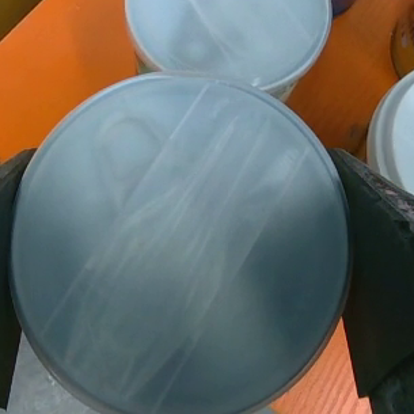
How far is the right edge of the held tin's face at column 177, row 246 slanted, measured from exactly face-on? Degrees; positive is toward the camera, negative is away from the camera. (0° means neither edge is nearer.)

0

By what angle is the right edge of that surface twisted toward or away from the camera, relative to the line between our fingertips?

away from the camera by 2°

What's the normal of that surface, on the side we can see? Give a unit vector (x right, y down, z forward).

(0.06, -0.08, -1.00)

